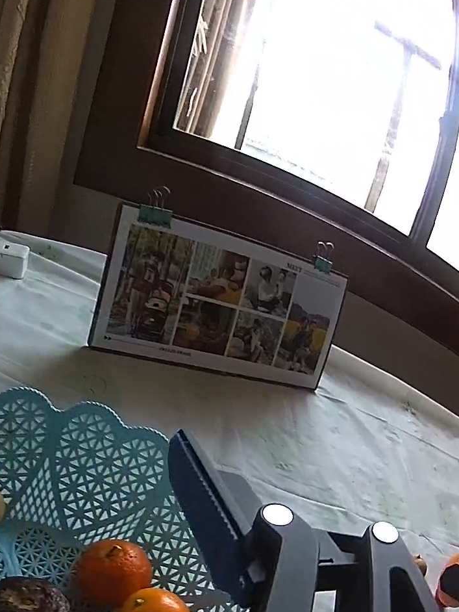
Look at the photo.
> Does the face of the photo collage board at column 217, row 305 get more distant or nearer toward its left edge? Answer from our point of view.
nearer
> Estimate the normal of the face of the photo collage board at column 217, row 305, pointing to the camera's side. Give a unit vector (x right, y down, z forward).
[0.44, 0.18, -0.88]
